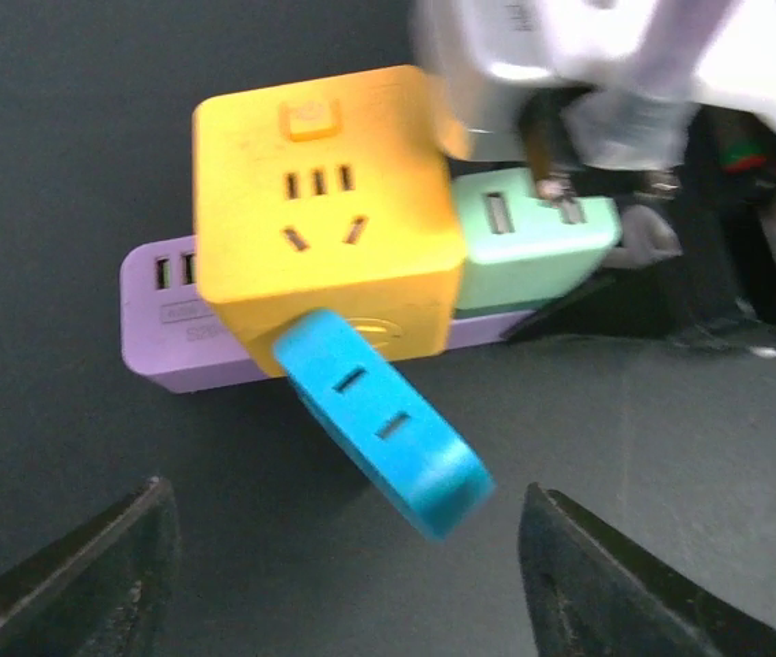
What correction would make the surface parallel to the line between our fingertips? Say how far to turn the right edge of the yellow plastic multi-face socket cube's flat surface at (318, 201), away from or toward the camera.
Turn it 5° away from the camera.
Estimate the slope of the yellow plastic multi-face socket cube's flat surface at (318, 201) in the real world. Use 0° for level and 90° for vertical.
1°.
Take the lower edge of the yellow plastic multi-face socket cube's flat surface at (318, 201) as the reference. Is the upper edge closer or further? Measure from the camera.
Further.
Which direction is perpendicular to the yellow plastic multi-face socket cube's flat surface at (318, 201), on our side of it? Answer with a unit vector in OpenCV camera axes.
x=-0.02, y=-0.30, z=-0.96
